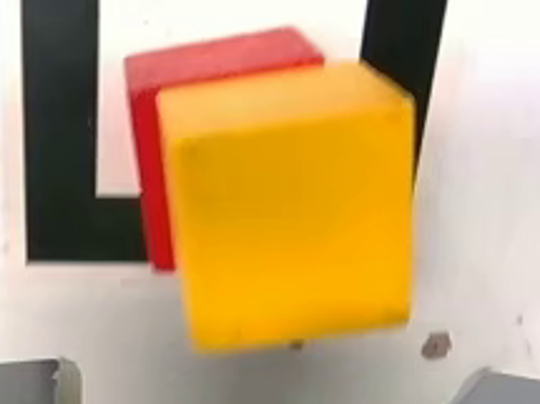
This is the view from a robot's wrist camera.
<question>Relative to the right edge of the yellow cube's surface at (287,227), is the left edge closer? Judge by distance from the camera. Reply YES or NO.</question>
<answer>YES</answer>
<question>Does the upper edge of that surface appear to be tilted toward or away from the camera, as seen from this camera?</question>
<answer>toward the camera</answer>
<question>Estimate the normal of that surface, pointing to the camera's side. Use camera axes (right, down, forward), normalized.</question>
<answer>x=0.14, y=0.29, z=-0.95</answer>
